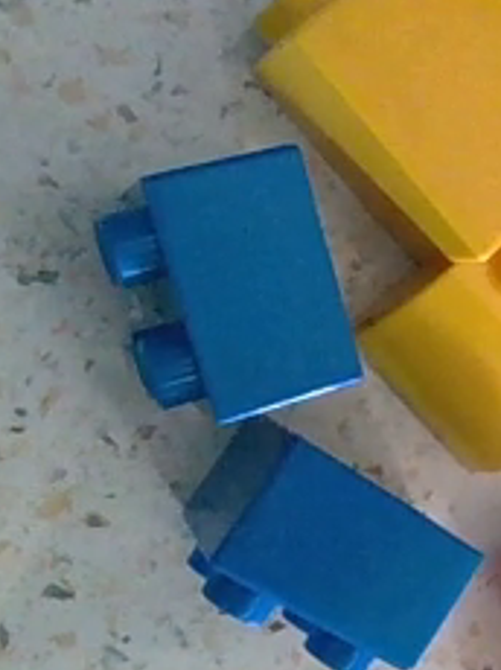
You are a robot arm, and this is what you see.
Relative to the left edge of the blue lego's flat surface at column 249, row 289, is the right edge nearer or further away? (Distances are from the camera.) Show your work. Normal (right, down, forward): x=0.15, y=0.04, z=-0.99
Result: Further away
